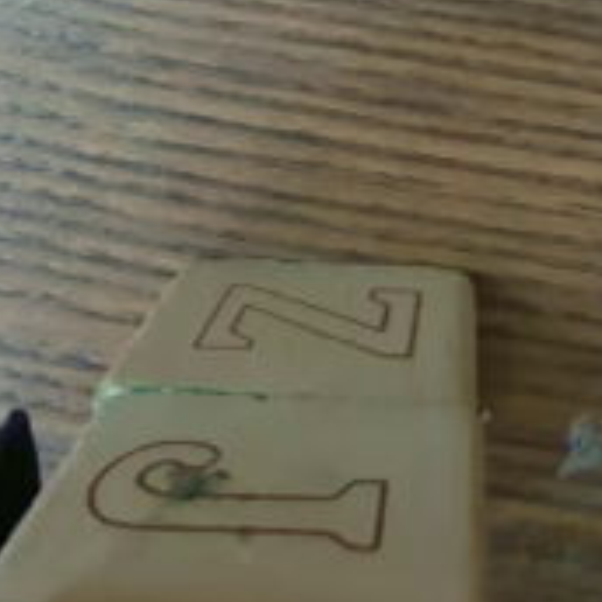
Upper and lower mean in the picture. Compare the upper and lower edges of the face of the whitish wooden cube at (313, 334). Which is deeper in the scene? Upper.
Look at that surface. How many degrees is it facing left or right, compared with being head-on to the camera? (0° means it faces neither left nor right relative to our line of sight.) Right by 1 deg.
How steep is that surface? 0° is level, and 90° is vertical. 88 deg.
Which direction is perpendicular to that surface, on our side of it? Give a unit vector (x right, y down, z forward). (0.00, -0.94, -0.34)
